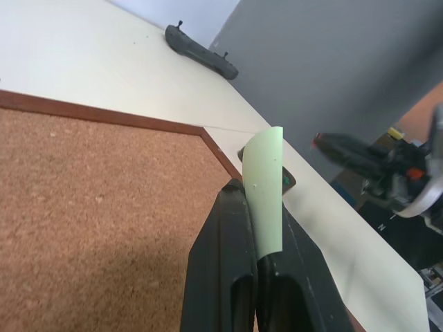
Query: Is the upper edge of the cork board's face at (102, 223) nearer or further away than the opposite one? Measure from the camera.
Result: Further away
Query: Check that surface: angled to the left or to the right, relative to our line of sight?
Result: Right
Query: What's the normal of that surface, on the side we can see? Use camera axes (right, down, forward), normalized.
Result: x=0.58, y=-0.70, z=-0.42
